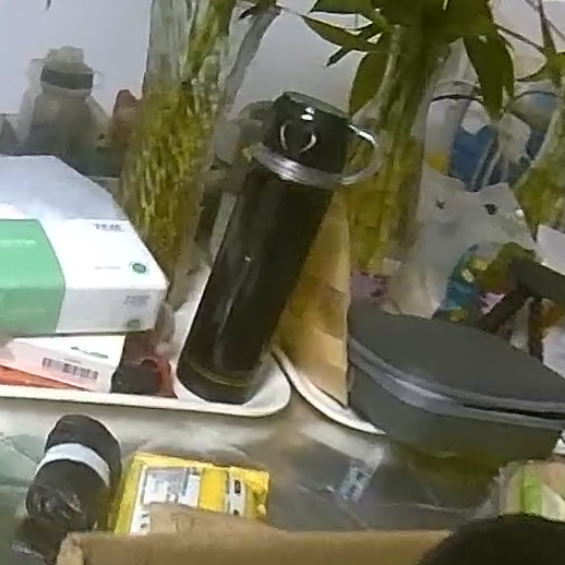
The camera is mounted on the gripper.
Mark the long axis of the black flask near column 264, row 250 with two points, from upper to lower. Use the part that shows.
column 323, row 103 and column 201, row 397
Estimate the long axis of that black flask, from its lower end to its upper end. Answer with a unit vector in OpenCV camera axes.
[0.39, -0.85, -0.35]
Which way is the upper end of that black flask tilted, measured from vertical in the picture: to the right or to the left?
To the right
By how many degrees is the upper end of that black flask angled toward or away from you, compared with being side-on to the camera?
Toward me by 20°
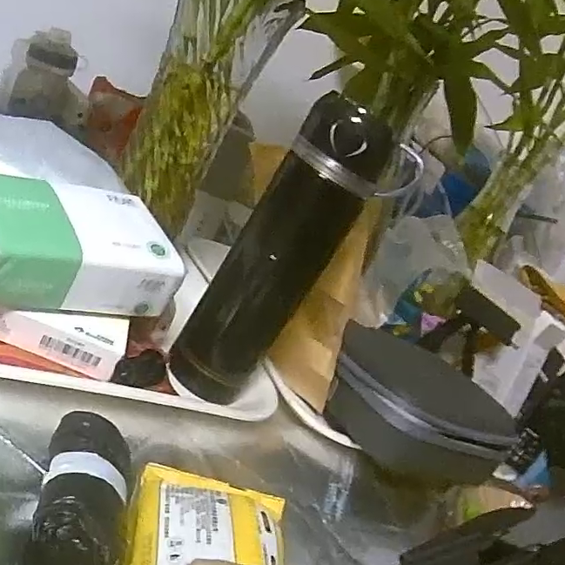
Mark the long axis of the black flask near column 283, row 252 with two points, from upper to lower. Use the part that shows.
column 370, row 110 and column 189, row 391
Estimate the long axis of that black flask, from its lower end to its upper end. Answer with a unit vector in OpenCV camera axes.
[0.55, -0.78, -0.29]
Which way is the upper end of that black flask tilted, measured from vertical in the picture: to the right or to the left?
To the right
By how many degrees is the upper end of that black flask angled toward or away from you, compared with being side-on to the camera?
Toward me by 15°
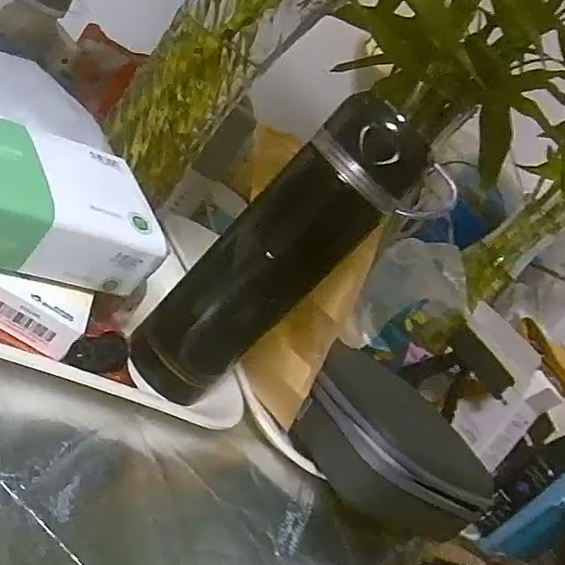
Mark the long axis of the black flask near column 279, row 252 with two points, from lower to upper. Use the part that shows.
column 145, row 387 and column 406, row 118
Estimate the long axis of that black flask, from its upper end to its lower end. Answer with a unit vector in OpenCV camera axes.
[-0.69, 0.67, 0.26]
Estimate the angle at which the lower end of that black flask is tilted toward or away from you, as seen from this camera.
Away from me by 15°
